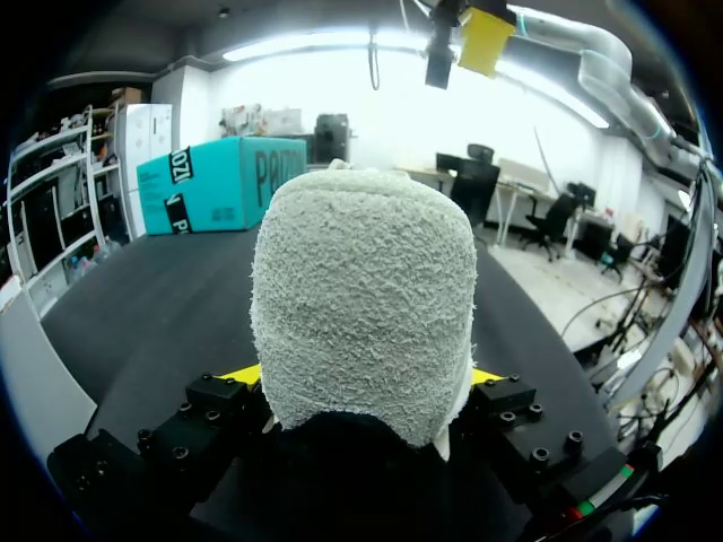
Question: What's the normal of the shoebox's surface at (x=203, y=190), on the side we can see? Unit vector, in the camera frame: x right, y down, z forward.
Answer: [-0.01, 0.49, -0.87]

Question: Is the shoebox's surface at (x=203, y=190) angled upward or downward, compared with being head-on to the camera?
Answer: Down

